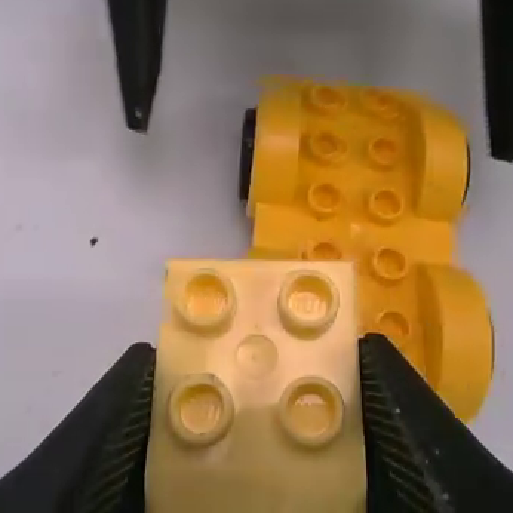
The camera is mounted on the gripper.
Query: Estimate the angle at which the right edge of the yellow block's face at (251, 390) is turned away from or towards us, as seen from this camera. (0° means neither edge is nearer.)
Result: 1° towards us.
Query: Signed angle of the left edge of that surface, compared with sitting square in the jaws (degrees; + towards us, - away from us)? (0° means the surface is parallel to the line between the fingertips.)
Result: 0
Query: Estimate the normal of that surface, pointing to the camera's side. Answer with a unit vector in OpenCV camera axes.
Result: [-0.01, -0.32, -0.95]
